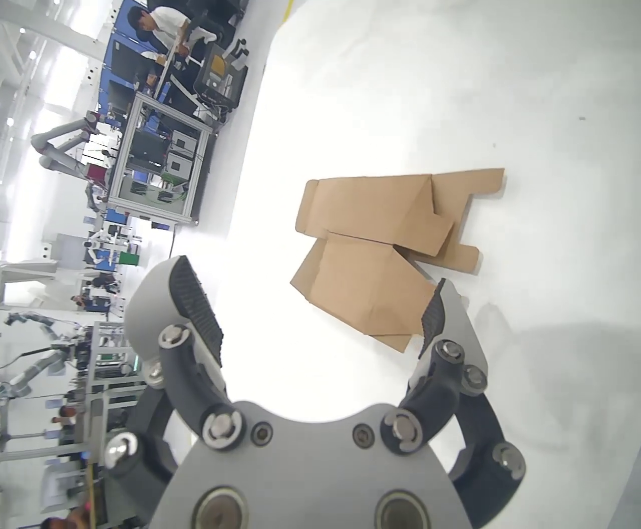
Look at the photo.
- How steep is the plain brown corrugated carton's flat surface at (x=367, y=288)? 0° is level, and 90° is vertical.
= 4°
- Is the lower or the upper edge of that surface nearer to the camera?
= the lower edge
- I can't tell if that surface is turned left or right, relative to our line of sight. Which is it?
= left
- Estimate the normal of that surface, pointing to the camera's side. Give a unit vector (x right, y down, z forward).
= x=-0.67, y=-0.20, z=-0.71
